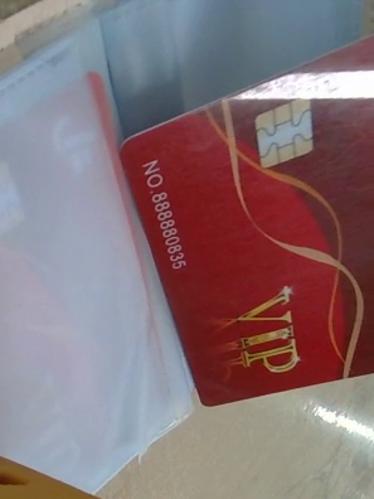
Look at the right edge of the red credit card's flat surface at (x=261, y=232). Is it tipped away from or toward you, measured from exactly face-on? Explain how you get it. Normal (right, down, forward): x=0.12, y=0.56, z=-0.82
Result: Away from me
